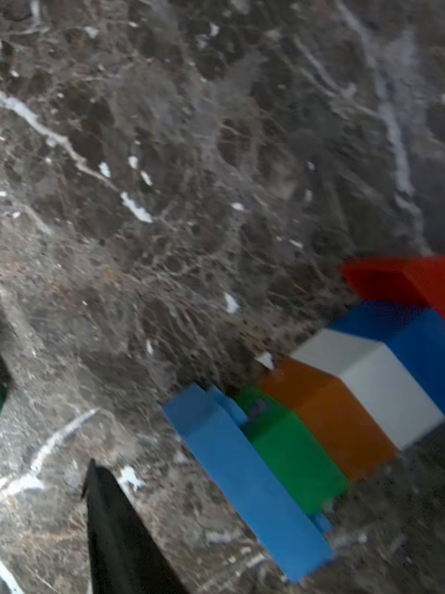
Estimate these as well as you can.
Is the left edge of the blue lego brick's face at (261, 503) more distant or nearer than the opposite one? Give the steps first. Normal (right, down, forward): x=0.37, y=0.08, z=-0.92
Result: Nearer
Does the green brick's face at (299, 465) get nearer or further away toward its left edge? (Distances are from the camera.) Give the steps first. Normal (right, down, forward): x=0.38, y=0.08, z=-0.92
Result: Nearer
